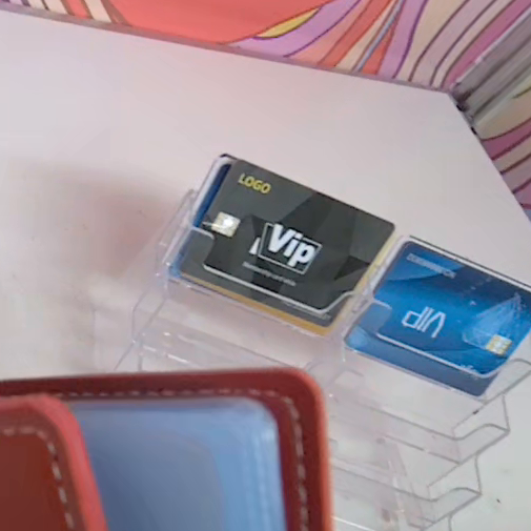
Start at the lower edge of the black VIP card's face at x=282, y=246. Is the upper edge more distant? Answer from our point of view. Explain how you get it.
Normal (right, down, forward): x=0.36, y=0.36, z=-0.86
Result: No.

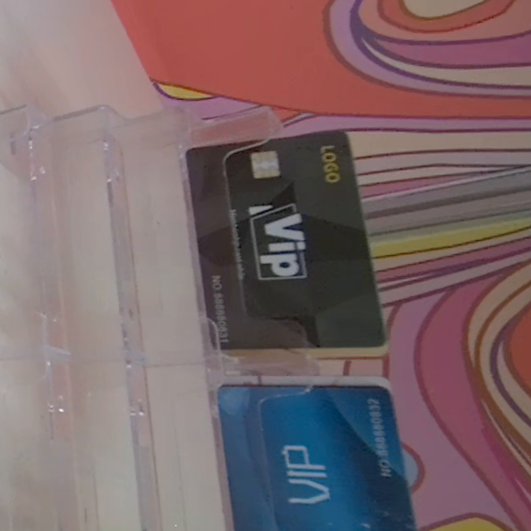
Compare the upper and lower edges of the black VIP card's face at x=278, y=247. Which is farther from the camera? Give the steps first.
Normal (right, down, forward): x=0.31, y=-0.25, z=-0.92
Result: The upper edge.

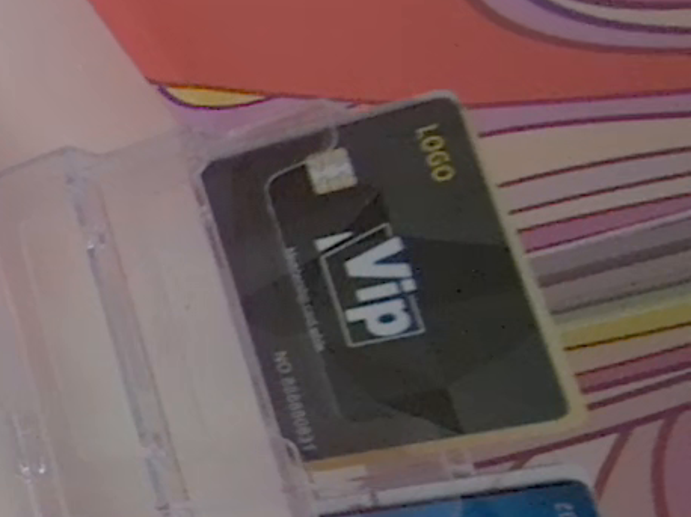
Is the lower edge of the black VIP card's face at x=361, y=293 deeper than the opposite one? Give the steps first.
Normal (right, down, forward): x=0.19, y=-0.37, z=-0.91
Result: No.

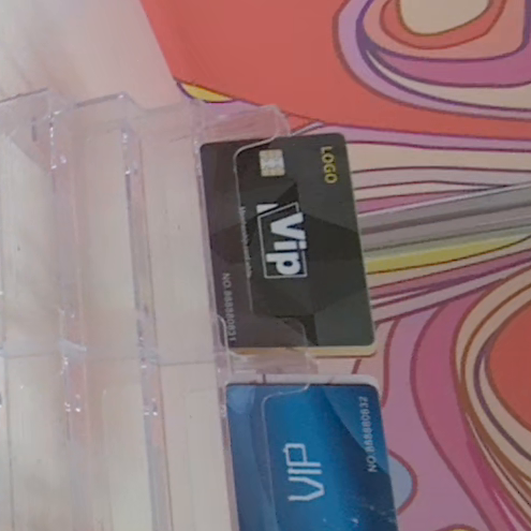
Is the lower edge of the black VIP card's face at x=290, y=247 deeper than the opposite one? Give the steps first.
Normal (right, down, forward): x=0.30, y=-0.27, z=-0.92
Result: No.

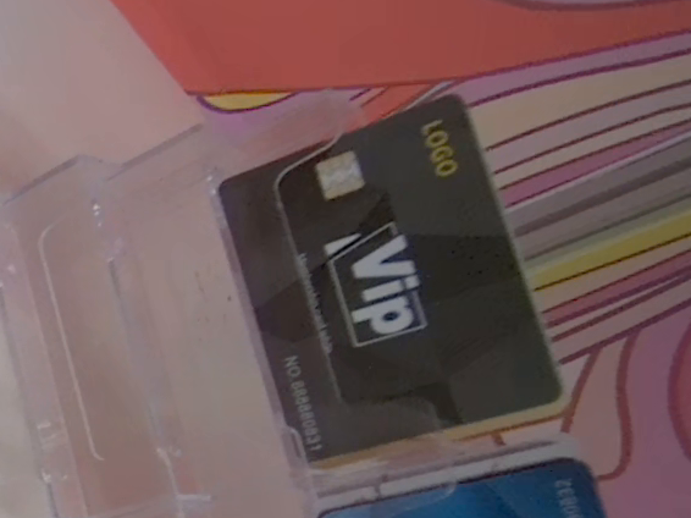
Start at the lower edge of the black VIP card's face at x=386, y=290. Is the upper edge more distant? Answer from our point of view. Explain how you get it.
Normal (right, down, forward): x=0.21, y=-0.36, z=-0.91
Result: Yes.

